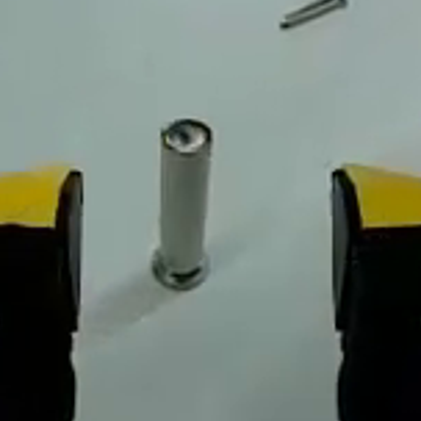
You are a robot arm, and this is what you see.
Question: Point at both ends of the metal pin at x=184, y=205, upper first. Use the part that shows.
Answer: x=189, y=119 and x=178, y=289

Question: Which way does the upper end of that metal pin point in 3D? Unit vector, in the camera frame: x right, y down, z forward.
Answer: [0.07, -0.66, -0.75]

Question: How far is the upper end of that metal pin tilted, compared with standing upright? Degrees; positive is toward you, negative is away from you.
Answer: -1

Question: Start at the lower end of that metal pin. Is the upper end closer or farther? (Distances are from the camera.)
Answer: Closer.

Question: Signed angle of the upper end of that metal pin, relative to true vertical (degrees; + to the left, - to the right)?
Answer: 0

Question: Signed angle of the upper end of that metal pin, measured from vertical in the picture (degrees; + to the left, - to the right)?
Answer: -4

